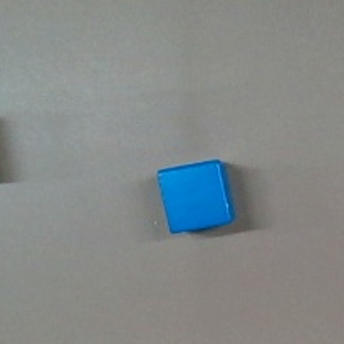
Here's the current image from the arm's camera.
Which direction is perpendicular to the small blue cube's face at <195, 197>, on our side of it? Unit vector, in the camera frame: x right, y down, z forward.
(-0.19, -0.01, -0.98)

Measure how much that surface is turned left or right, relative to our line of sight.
9° left.

